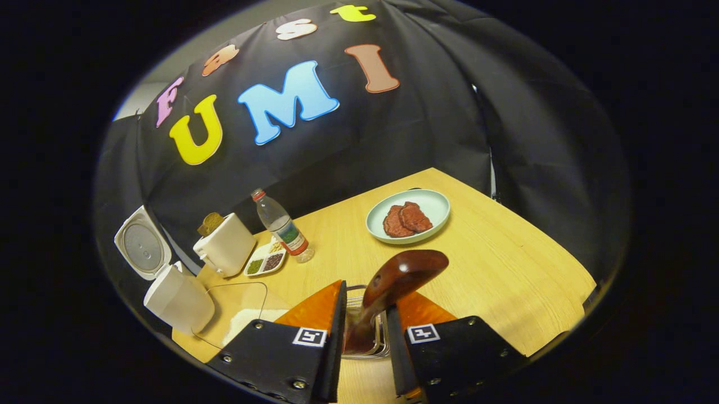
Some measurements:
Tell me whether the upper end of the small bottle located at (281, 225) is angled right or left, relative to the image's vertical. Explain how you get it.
Ends: upper (255, 190); lower (310, 259)
Result: left
